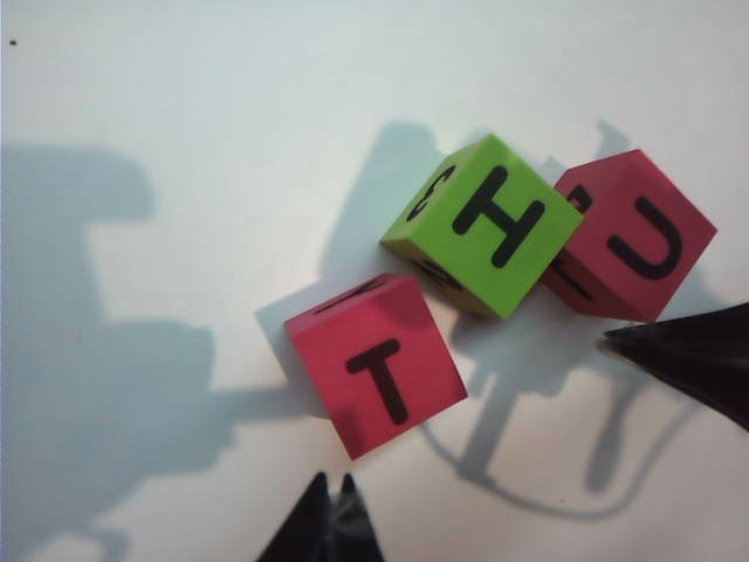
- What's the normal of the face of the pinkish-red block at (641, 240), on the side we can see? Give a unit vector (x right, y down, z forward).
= [0.20, 0.04, -0.98]
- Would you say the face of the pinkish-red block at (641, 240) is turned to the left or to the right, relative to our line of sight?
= Right
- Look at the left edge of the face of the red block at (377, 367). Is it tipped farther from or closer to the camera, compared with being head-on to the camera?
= Closer
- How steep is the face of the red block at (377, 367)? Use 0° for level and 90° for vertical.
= 1 deg
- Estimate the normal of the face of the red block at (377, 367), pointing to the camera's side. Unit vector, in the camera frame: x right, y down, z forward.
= [0.19, 0.05, -0.98]
